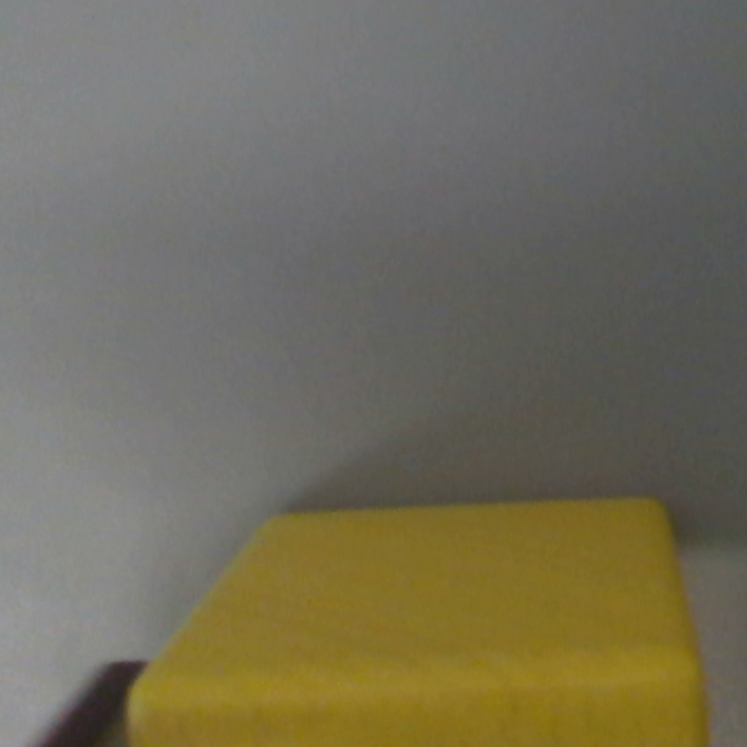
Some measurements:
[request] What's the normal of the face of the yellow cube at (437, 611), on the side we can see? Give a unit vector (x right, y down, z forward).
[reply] (-0.07, -0.98, -0.19)
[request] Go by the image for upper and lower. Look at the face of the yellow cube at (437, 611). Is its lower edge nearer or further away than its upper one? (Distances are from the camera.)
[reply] nearer
